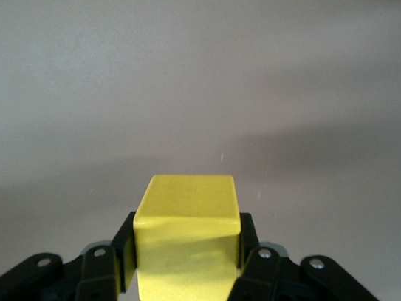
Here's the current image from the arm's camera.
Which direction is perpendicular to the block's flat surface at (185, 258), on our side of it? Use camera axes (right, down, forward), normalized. x=-0.06, y=0.31, z=-0.95
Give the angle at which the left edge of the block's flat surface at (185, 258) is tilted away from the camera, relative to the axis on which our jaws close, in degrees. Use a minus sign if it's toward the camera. 2
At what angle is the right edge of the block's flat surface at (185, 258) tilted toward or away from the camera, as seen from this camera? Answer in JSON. {"direction": "toward", "degrees": 7}
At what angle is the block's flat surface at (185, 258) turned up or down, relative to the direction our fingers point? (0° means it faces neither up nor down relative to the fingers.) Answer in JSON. {"direction": "down", "degrees": 6}
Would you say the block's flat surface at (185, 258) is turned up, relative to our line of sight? No
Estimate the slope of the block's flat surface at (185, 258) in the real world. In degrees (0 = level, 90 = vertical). 2°
